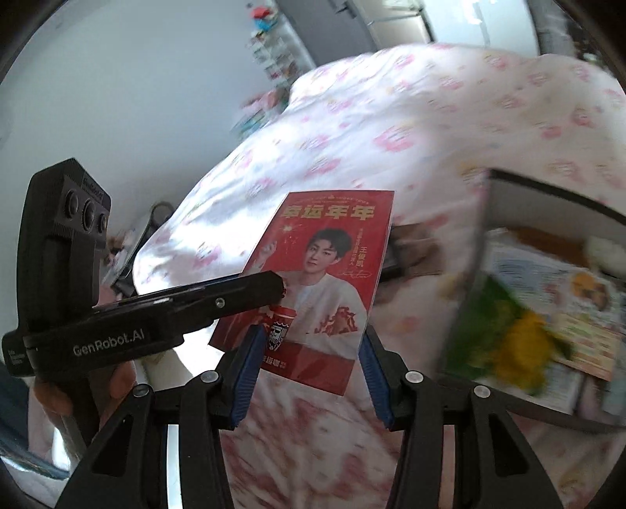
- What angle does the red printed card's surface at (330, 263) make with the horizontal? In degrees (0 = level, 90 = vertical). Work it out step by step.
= Normal (right, down, forward): x=-0.25, y=-0.58, z=-0.77
Up: x=-0.40, y=-0.51, z=-0.76
Result: 10 degrees
